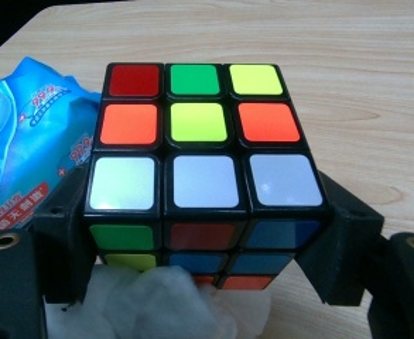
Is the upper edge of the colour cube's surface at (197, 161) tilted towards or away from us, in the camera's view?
Away.
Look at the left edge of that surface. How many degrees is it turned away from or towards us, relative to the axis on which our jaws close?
Away by 1°.
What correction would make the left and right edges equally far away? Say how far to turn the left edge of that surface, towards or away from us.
Turn it away from us by 6°.
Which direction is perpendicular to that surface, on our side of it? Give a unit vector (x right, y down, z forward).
x=0.12, y=-0.54, z=-0.83
